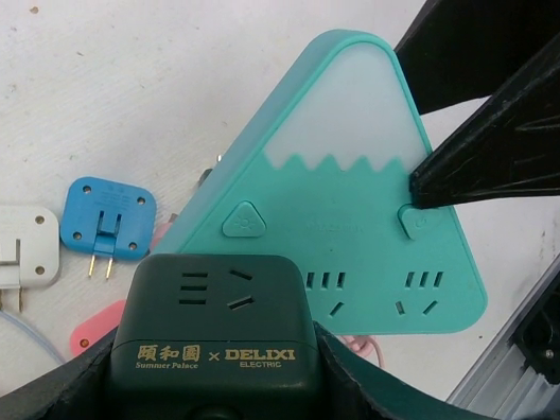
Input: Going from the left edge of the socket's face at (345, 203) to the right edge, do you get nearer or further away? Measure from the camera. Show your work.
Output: Normal (right, down, forward): x=0.24, y=0.33, z=-0.92
Result: Further away.
